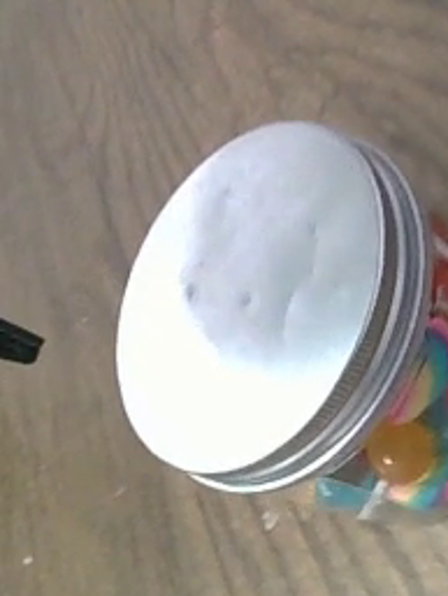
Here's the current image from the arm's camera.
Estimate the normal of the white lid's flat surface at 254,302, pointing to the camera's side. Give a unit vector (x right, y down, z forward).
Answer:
x=-0.70, y=-0.32, z=-0.64
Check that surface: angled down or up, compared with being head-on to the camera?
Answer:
up
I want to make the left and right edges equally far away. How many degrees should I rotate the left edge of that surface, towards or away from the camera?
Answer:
turn it towards the camera by 46°
